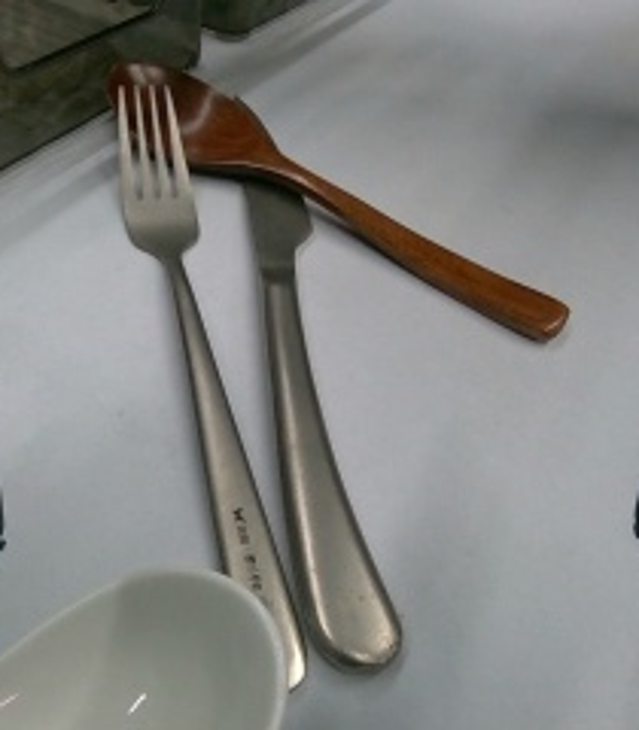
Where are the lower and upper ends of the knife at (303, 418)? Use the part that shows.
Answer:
(349, 673) and (260, 178)
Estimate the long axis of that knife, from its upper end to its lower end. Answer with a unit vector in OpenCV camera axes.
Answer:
(0.16, 0.75, -0.64)
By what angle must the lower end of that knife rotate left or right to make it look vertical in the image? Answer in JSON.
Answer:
{"turn": "left", "degrees": 10}
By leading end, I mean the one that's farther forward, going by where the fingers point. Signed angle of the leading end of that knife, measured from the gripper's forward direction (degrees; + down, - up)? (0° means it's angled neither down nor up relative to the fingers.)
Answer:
-31
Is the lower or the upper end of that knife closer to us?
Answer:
Lower.
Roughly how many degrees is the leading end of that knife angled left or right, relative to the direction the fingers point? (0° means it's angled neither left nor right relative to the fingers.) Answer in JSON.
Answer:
{"direction": "left", "degrees": 7}
